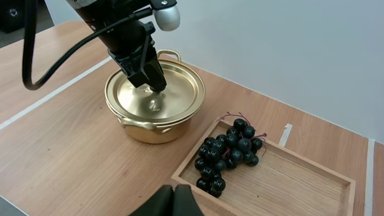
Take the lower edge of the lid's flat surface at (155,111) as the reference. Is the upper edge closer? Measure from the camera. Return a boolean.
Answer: false
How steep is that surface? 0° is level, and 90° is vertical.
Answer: 1°
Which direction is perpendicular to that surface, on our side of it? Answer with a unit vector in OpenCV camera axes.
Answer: [0.10, -0.73, -0.68]
